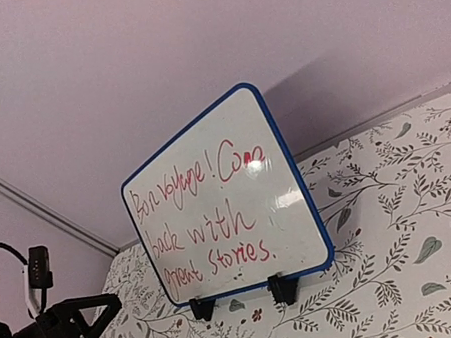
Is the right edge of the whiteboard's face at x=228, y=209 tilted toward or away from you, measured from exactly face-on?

toward

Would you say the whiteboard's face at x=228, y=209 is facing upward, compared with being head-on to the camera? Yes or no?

no

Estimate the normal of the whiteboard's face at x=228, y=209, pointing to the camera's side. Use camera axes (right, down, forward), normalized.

[-0.63, 0.16, -0.76]

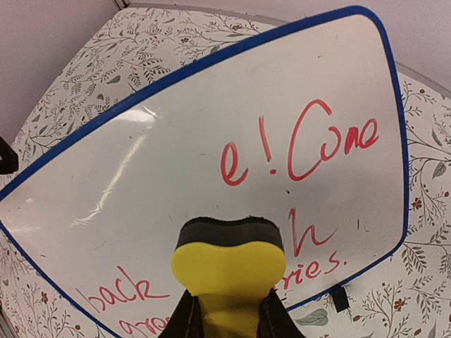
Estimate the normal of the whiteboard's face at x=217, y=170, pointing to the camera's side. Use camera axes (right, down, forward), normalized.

[0.12, 0.38, -0.92]

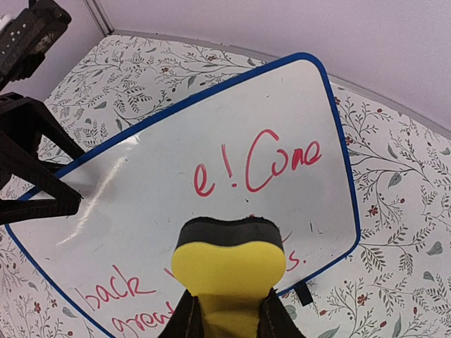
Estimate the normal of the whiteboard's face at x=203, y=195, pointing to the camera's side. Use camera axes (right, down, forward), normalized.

[0.21, 0.30, -0.93]

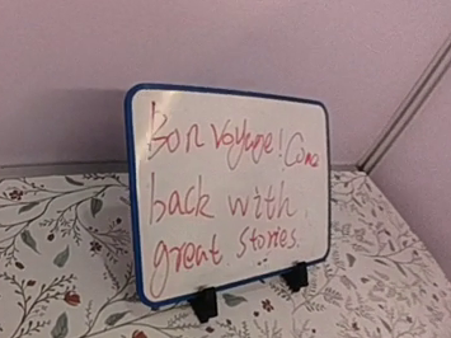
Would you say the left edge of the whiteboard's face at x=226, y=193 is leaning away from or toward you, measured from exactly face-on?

toward

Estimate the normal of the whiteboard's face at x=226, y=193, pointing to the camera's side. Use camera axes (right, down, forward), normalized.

[0.66, -0.01, -0.75]

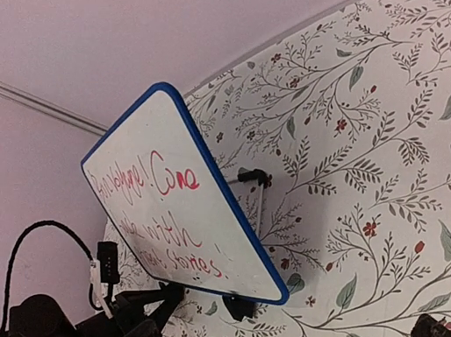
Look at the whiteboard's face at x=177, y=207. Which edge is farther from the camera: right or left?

left

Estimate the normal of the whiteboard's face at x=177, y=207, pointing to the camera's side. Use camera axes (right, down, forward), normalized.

[-0.62, 0.46, -0.63]

